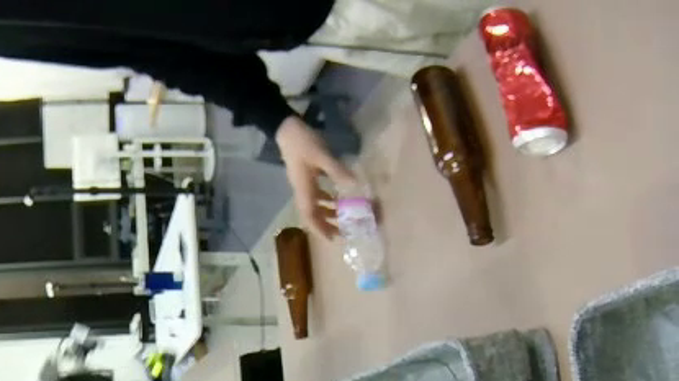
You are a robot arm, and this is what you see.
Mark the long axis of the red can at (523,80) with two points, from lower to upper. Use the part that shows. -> (548,155) and (494,8)
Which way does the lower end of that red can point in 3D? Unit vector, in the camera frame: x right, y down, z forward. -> [0.16, 0.92, -0.36]
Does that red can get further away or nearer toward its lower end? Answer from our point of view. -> Nearer
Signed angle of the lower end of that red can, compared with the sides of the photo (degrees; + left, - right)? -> -20
